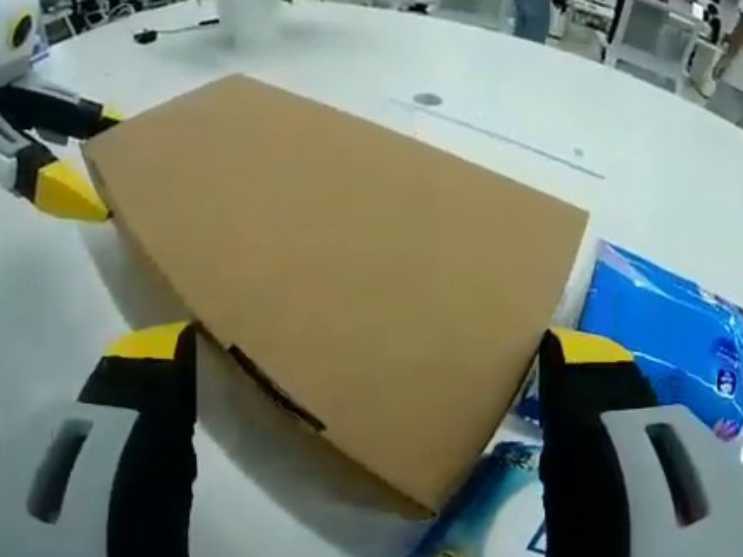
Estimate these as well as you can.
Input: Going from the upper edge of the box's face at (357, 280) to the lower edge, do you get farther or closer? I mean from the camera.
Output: closer
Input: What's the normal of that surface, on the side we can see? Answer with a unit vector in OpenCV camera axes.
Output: [0.02, -0.61, -0.79]
